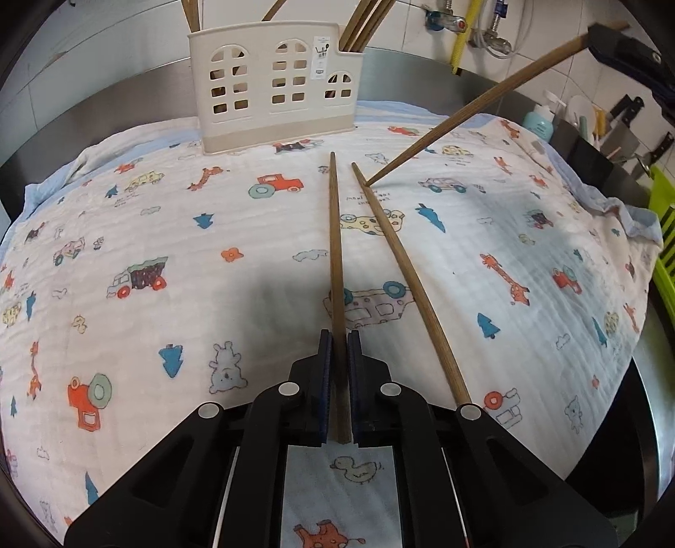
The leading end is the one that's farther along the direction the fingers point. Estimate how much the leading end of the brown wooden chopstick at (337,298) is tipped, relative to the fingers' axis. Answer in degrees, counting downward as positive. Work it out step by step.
Ends: upper (332,152); lower (343,444)
Axis, lower to upper (right, down, forward): (-0.03, -0.81, 0.59)
Fingers: (0.00, -0.27, 0.96)
Result: -38
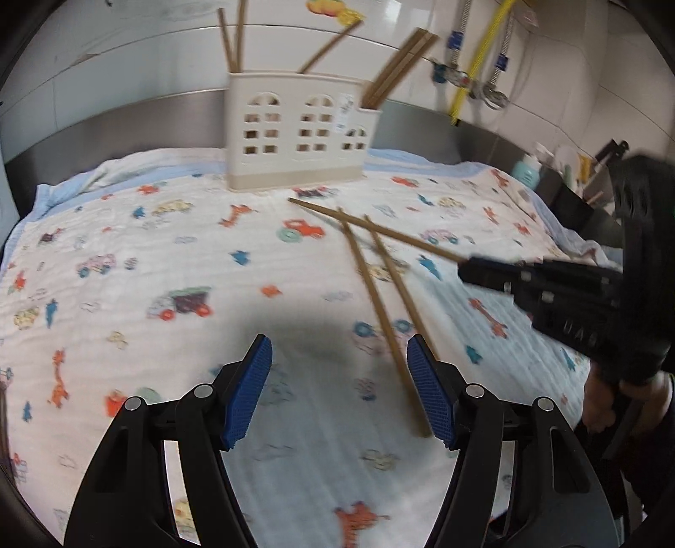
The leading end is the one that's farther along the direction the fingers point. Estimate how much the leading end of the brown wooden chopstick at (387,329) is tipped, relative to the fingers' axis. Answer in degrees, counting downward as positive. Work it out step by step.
Ends: upper (343,221); lower (427,437)
Axis, lower to upper (right, down, forward): (-0.23, -0.73, 0.64)
Fingers: (0.00, -0.27, 0.96)
Result: -33
